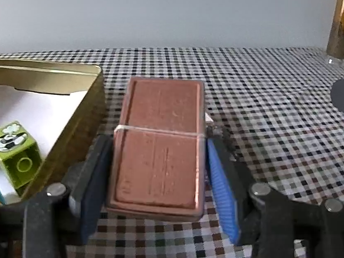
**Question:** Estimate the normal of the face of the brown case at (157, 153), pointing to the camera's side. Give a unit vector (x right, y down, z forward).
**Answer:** (0.06, -0.48, -0.88)

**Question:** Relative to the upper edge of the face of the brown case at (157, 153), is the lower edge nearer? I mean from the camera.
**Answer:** Yes.

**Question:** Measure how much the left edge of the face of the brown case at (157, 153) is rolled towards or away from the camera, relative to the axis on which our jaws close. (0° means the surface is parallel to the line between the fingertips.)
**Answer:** 0°.

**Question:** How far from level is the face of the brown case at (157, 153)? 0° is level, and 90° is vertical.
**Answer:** 22°.

